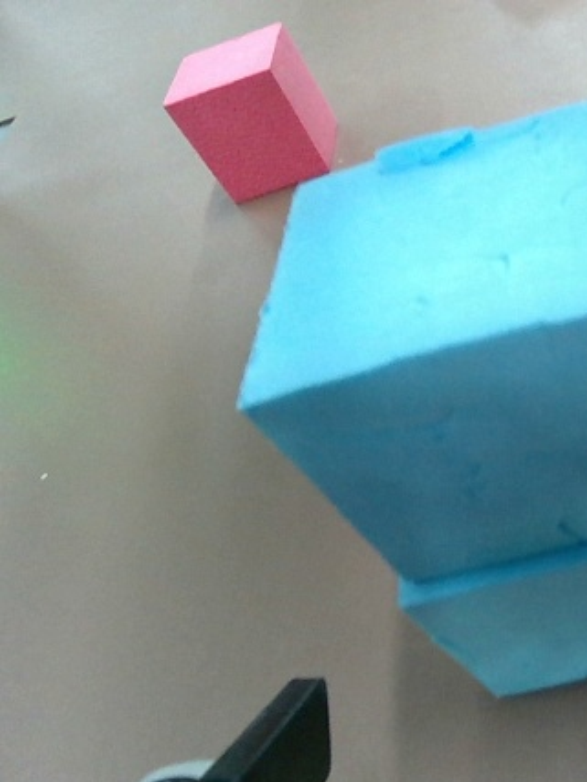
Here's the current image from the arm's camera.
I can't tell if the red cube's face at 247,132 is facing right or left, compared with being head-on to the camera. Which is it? Left.
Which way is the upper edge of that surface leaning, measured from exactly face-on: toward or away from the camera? Toward.
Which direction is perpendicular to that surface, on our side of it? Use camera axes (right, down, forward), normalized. (-0.09, 0.73, -0.67)
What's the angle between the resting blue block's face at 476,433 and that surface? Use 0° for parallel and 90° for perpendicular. 3°.
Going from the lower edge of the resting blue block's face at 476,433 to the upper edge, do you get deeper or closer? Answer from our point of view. Closer.
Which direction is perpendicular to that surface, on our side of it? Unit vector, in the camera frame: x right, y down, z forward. (-0.14, 0.72, -0.68)
